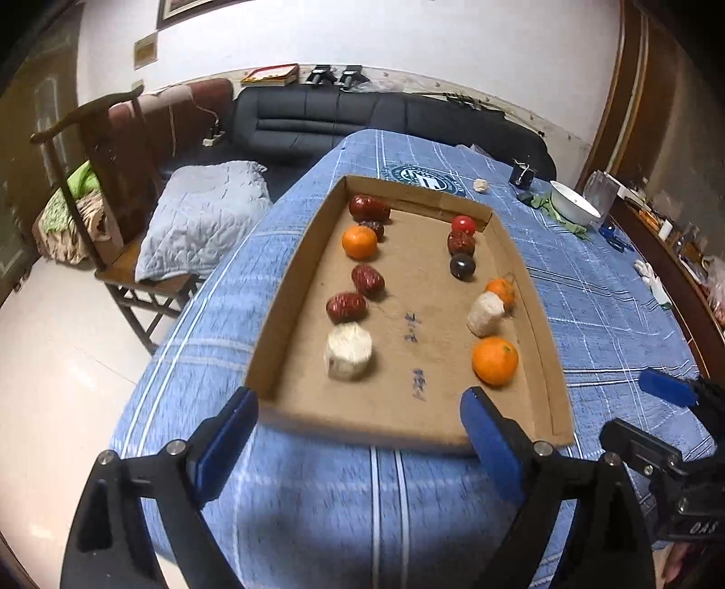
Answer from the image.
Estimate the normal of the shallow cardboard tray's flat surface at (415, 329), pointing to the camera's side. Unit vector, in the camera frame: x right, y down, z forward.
(0.13, -0.70, -0.70)
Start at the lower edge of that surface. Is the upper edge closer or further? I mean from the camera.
Further.
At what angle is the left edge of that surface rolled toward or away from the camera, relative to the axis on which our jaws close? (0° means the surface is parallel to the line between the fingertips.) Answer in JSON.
{"direction": "toward", "degrees": 6}
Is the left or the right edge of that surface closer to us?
Left.
